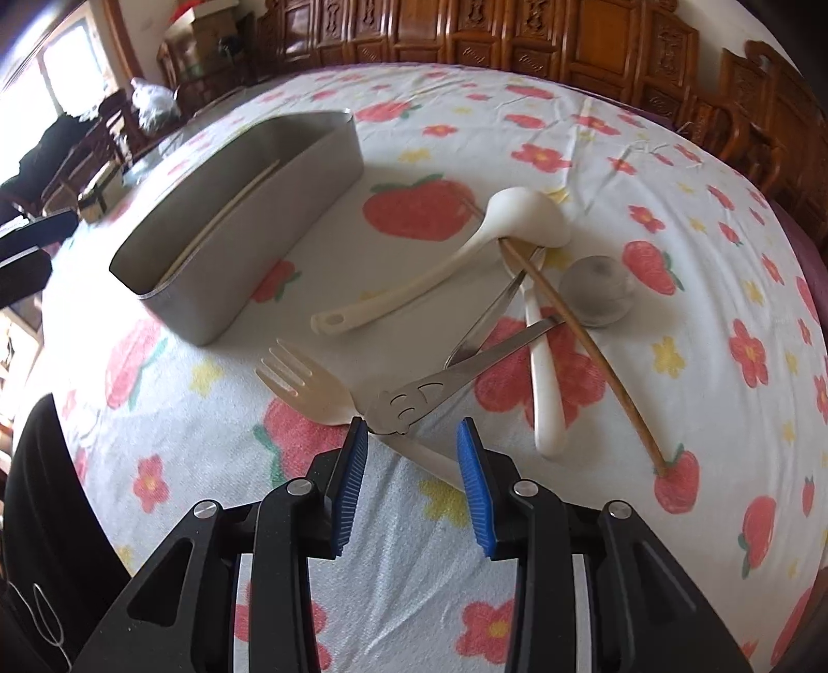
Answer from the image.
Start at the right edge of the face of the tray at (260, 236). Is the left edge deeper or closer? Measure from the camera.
closer
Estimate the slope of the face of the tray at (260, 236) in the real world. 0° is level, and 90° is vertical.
89 deg
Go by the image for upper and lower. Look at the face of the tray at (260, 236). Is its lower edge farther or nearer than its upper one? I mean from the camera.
farther
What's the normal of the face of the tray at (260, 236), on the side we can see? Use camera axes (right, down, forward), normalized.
[0.90, 0.35, -0.26]
